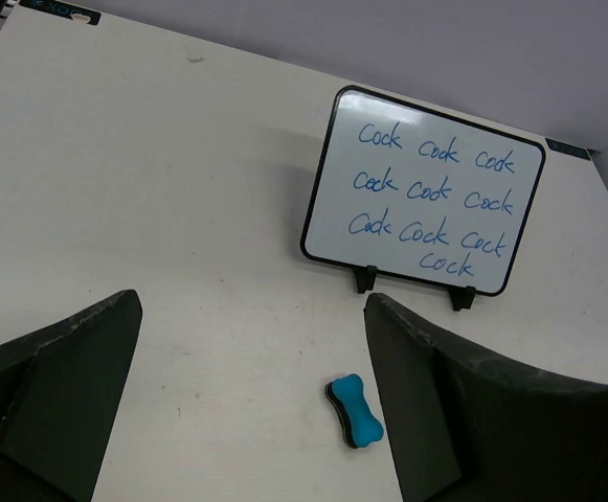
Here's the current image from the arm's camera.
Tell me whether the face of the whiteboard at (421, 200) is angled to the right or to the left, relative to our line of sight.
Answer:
To the right
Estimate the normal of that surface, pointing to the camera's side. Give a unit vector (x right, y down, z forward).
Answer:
[0.26, 0.17, -0.95]
